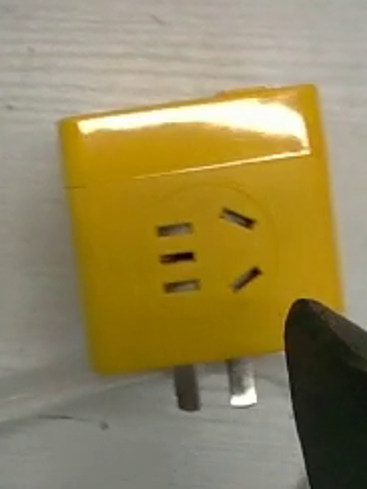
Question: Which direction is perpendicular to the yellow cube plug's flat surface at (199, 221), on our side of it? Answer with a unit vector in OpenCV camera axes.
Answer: [0.08, 0.10, -0.99]

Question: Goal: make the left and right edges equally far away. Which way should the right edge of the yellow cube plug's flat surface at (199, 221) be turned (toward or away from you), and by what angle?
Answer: turn it toward me by 6°

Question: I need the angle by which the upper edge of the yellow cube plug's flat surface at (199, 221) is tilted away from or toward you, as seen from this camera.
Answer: toward me by 4°

